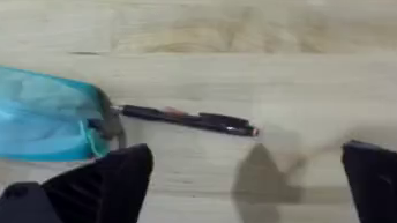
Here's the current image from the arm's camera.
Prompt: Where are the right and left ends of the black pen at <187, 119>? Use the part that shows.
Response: <258, 129> and <113, 108>

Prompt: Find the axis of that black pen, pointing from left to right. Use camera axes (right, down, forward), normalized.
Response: (0.95, 0.13, -0.29)

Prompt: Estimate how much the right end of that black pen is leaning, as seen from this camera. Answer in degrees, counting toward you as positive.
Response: 19

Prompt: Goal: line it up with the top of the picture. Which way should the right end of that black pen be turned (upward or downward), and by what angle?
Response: Turn it upward by 8°.

